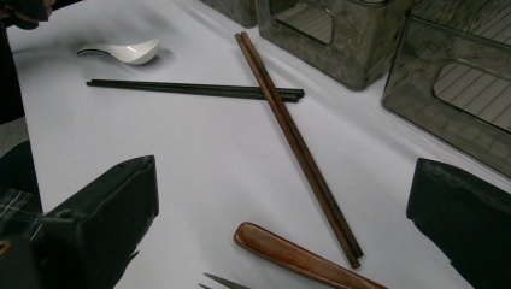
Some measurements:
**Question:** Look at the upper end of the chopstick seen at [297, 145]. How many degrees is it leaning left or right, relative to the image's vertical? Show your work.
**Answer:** Ends: upper [238, 33]; lower [360, 265]
Result: 28° left

